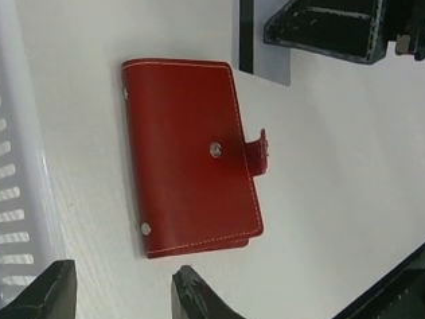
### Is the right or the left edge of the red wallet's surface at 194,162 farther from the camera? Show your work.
Normal (right, down, forward): x=0.65, y=-0.18, z=-0.74
Result: right

